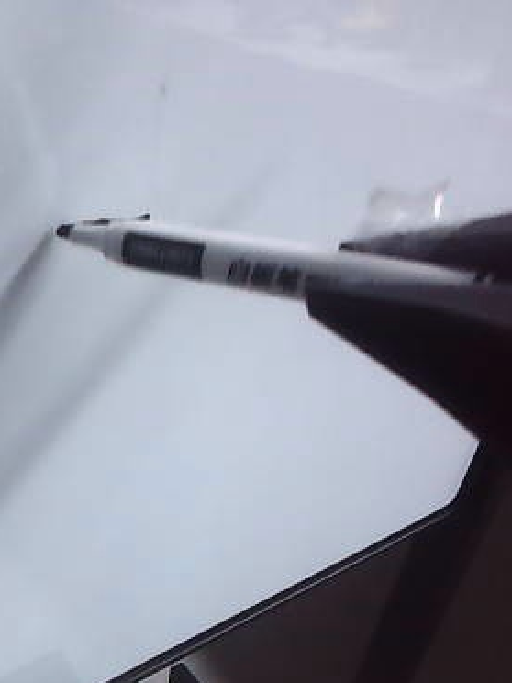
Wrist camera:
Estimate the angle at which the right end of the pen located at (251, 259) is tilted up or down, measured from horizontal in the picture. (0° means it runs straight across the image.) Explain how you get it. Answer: Ends: right (472, 285); left (55, 236)
Result: 7° down
